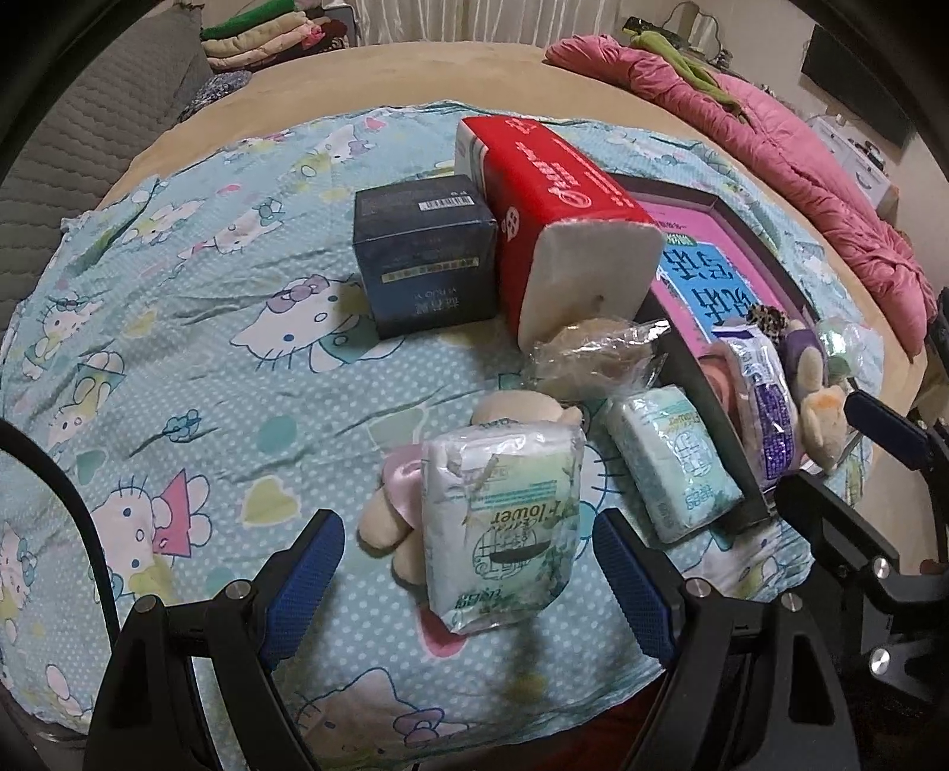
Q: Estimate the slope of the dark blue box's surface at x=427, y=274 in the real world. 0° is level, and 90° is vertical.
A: 81 degrees
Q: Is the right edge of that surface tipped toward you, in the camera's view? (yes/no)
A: no
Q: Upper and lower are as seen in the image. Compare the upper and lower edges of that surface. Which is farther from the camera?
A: lower
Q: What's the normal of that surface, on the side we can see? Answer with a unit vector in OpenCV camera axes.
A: x=0.23, y=0.75, z=-0.62
